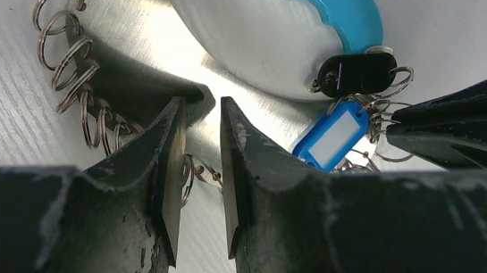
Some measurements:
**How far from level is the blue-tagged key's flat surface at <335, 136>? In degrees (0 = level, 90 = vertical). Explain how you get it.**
Normal (right, down, forward): [0.38, 0.27, -0.89]
Up: [0.43, 0.29, -0.85]
Result: 4°

